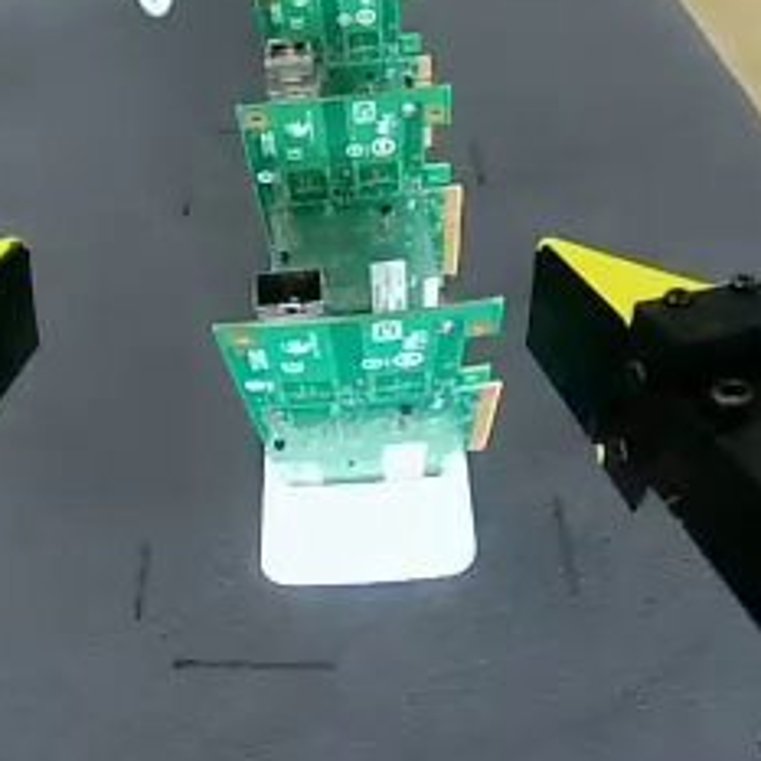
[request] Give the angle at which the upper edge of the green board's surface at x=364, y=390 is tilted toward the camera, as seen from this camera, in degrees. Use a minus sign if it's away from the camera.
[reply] 64
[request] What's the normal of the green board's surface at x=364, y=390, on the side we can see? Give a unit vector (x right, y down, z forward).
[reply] (0.08, 0.89, -0.45)
